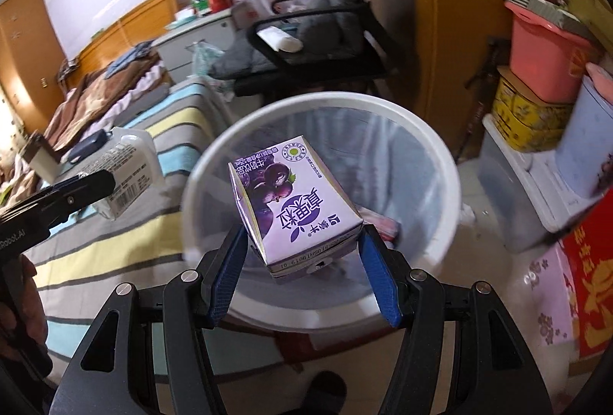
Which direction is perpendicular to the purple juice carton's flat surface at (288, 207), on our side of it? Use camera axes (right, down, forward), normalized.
x=-0.06, y=-0.51, z=-0.86
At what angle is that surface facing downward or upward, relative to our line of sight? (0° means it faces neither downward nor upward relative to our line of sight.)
31° up.
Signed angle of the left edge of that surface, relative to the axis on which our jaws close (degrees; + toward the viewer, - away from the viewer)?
-5
